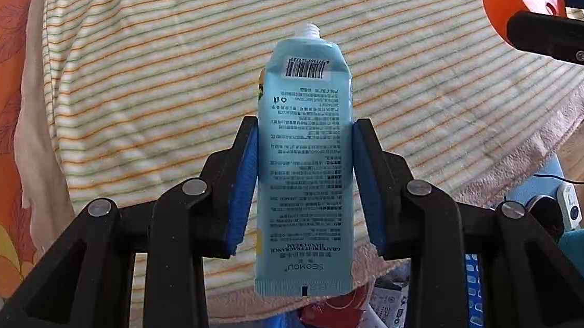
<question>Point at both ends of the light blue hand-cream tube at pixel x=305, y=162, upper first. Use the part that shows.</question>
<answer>x=308, y=24 and x=301, y=298</answer>
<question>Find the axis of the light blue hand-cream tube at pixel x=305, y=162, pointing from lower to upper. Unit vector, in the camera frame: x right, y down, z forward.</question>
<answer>[0.03, -1.00, -0.03]</answer>
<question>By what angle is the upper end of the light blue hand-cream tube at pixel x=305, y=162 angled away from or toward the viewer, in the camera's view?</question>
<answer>2 deg toward the viewer.</answer>
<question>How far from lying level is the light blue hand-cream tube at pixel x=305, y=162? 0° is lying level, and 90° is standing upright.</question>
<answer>9 deg.</answer>
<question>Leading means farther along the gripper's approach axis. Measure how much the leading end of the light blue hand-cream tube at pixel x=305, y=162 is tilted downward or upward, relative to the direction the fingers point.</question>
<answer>55 deg upward.</answer>
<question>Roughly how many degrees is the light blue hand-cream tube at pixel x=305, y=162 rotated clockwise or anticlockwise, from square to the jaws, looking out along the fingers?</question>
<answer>1 deg clockwise.</answer>
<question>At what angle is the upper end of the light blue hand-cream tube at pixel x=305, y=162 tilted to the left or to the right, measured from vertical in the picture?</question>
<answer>1 deg to the right.</answer>
